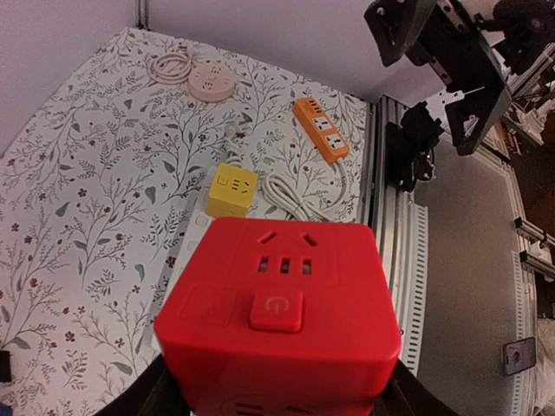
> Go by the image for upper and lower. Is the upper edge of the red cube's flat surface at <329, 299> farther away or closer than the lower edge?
farther away
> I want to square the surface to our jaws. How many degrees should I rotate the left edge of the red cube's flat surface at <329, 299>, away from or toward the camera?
0°
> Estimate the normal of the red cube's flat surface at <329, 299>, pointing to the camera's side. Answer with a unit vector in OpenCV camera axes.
(0.01, -0.88, -0.47)
